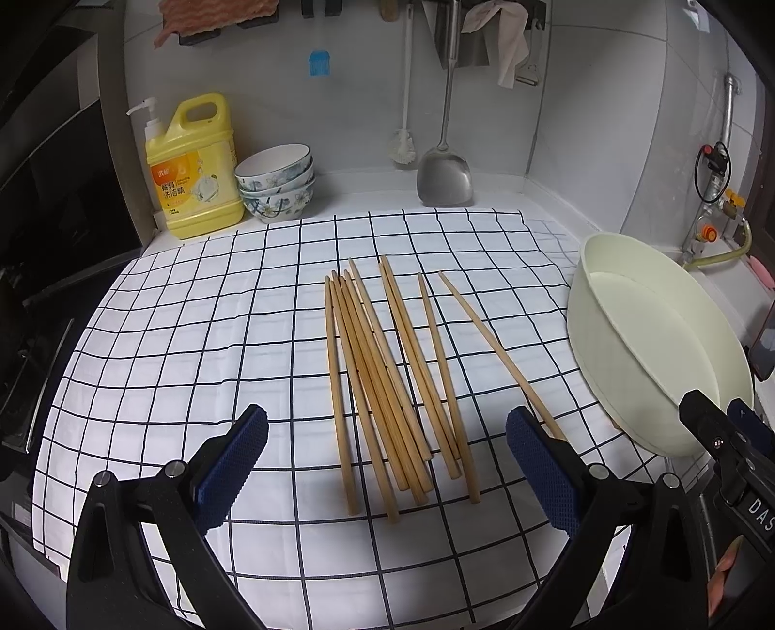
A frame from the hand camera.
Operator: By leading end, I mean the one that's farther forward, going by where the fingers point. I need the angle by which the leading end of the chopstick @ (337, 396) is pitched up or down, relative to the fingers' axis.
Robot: 33 deg up.
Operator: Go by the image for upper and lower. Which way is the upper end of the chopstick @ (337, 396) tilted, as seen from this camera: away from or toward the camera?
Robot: Away.
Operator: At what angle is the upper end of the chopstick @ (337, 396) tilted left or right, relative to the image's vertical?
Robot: 7 deg left.
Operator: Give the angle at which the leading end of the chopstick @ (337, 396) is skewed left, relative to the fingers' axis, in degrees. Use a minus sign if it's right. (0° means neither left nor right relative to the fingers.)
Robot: 13
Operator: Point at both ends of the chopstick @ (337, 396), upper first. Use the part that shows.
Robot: (326, 276) and (354, 514)
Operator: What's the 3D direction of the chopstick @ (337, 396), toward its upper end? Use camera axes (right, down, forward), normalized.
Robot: (-0.19, -0.71, 0.67)
